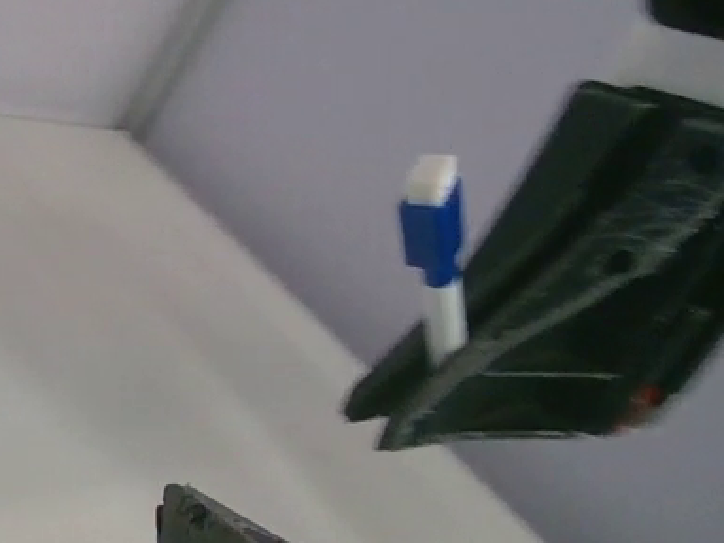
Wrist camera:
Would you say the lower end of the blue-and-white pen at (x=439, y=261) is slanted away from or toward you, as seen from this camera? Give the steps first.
Ends: lower (x=450, y=364); upper (x=426, y=155)
Axis, upper to lower (right, down, forward): (0.15, 0.66, 0.74)
Result: away from me
